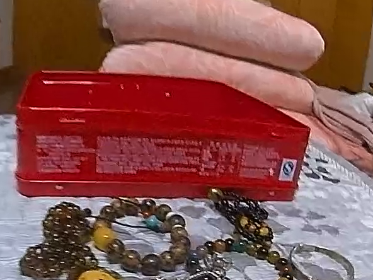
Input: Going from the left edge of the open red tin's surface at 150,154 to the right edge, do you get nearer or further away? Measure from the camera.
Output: Further away.
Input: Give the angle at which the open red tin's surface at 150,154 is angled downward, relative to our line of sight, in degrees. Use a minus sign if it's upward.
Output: 20
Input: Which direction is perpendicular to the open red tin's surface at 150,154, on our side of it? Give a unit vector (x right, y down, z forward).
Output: [0.30, 0.29, -0.91]
